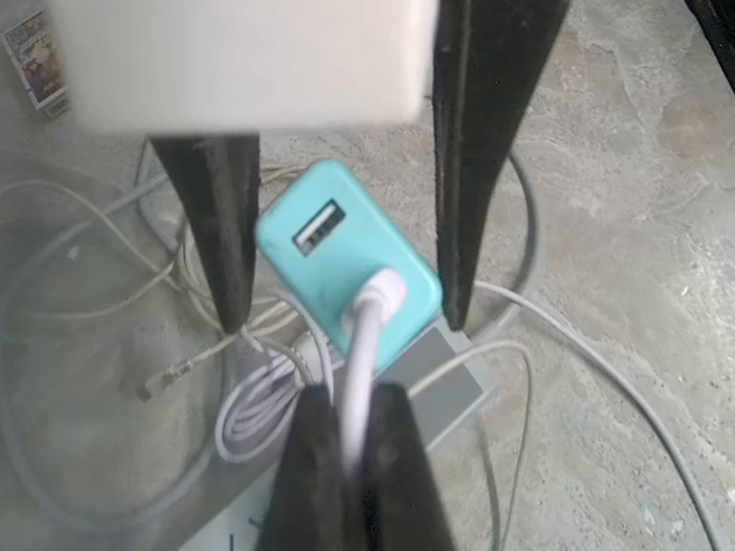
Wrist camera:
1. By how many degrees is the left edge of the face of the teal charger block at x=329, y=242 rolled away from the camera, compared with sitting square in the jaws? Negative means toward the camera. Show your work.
Normal (right, down, forward): [-0.04, 0.04, -1.00]
Line between the fingertips: [1.00, -0.01, 0.03]
Result: 4
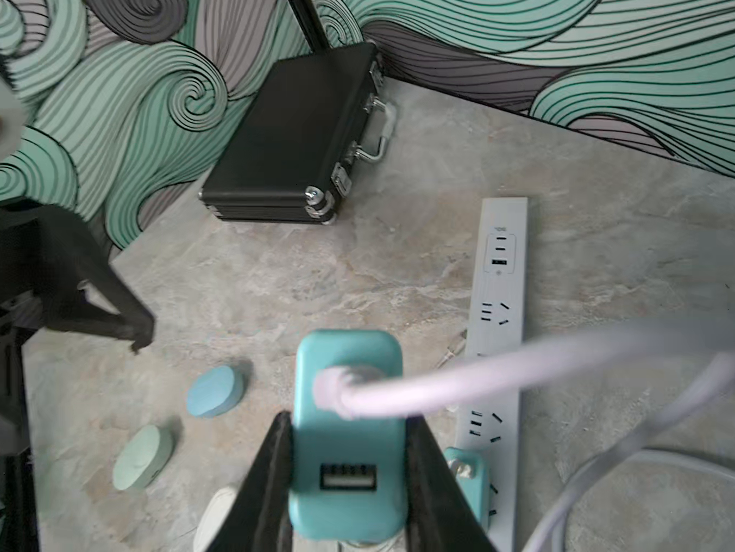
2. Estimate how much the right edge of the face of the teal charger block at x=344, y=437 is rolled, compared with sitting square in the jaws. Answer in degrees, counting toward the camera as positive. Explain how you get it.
Normal (right, down, forward): [0.00, 0.01, -1.00]
Line between the fingertips: [1.00, 0.00, 0.06]
Result: 4
